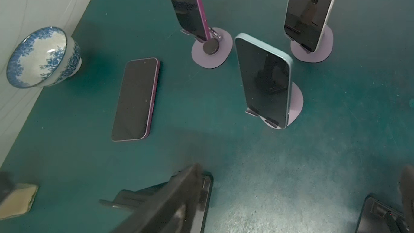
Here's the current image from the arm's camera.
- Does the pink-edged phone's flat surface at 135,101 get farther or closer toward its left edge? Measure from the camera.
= farther
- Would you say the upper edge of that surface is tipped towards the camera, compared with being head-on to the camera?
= no
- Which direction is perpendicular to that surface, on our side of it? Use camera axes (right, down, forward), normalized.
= (-0.52, -0.13, -0.85)
